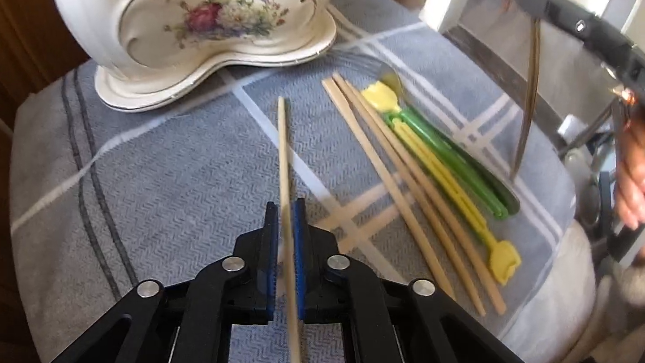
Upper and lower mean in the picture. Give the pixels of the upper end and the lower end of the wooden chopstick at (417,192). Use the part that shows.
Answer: (335,73) and (483,316)
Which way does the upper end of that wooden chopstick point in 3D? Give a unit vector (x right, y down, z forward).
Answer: [-0.45, -0.83, 0.32]
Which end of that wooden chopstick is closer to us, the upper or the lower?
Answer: lower
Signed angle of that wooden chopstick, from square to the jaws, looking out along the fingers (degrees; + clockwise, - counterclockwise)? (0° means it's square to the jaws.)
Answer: -33
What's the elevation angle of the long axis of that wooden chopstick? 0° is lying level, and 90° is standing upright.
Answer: 1°
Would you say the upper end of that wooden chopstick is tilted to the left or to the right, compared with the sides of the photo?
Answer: left
